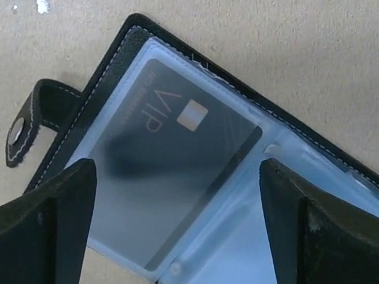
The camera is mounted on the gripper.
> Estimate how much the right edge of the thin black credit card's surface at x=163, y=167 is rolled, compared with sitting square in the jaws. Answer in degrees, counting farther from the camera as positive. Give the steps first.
Normal (right, down, forward): [-0.03, 0.38, -0.92]
Line between the fingertips: [1.00, -0.01, 0.02]
Result: -3
